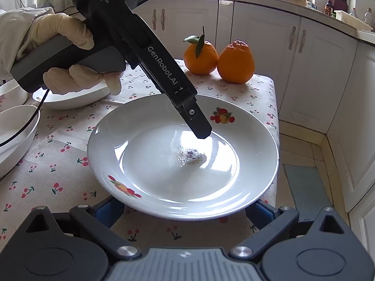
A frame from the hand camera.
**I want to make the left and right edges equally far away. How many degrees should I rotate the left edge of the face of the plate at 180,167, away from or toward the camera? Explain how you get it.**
Normal (right, down, forward): x=0.10, y=-0.76, z=-0.65
Result: Turn it away from the camera by 5 deg.

